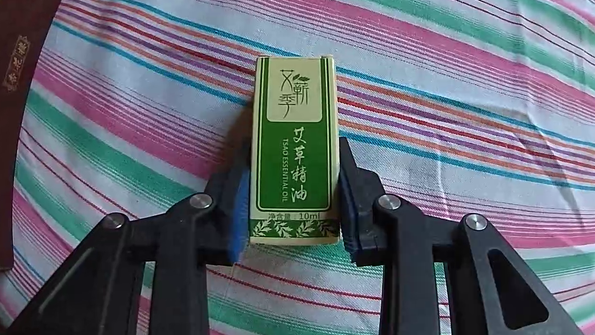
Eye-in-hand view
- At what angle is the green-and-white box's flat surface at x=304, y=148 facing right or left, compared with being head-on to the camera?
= 1° right
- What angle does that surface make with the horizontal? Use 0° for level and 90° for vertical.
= 3°
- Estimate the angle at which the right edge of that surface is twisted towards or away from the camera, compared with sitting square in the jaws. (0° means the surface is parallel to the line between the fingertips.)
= 1° towards
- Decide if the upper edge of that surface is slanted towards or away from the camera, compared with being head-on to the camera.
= away
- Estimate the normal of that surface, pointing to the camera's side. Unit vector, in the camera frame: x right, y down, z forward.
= x=-0.01, y=-0.10, z=-1.00
